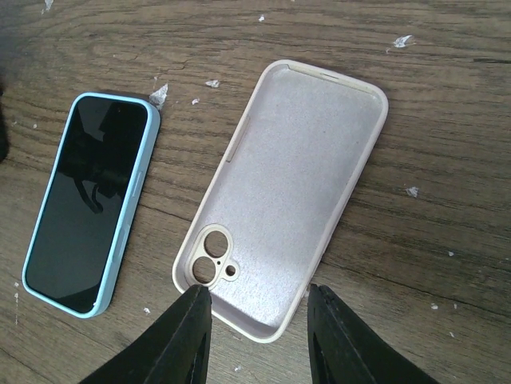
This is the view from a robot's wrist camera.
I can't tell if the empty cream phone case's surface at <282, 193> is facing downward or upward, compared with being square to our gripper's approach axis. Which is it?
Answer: up
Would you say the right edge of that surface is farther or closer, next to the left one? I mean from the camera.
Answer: closer
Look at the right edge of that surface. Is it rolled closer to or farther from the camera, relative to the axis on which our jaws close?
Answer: closer
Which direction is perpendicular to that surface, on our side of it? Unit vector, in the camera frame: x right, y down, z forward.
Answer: (-0.28, -0.13, -0.95)
